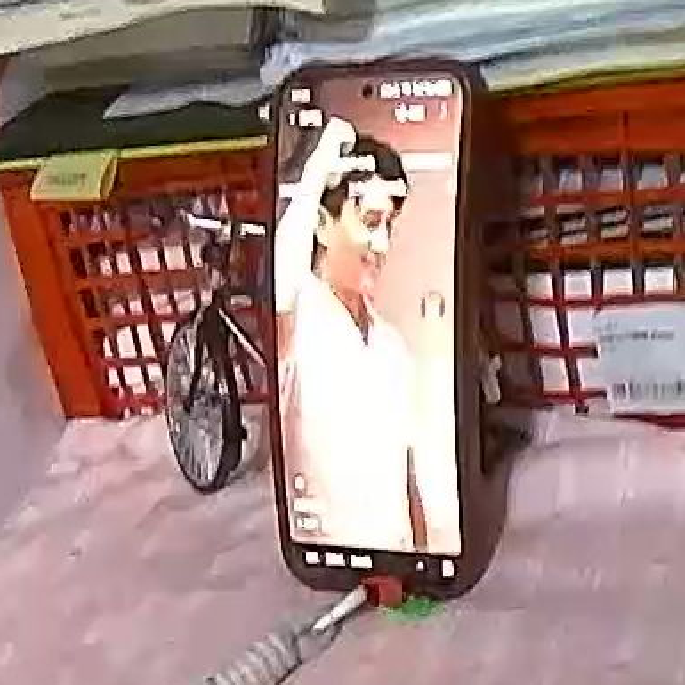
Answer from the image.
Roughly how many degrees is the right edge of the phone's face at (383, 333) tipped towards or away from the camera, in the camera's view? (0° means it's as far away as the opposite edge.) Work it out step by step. Normal (right, down, forward): (-0.53, 0.17, -0.83)
Result: towards by 31 degrees
